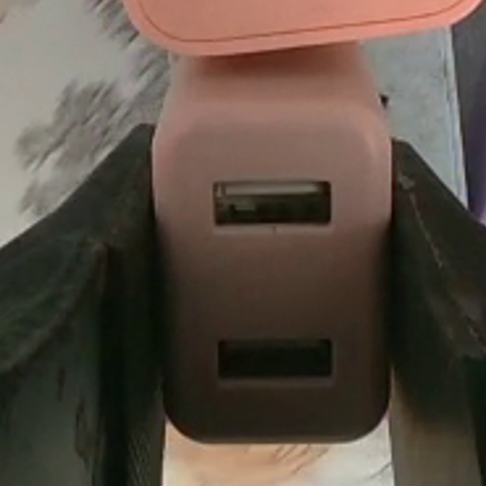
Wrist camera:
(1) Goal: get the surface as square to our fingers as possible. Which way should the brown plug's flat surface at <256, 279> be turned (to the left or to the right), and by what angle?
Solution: turn it 1 deg right
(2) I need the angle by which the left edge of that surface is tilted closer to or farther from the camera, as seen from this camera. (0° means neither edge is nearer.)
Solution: 3 deg farther
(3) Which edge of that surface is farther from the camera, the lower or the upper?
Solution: lower
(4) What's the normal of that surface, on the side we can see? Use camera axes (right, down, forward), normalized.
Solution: (-0.06, 0.34, -0.94)
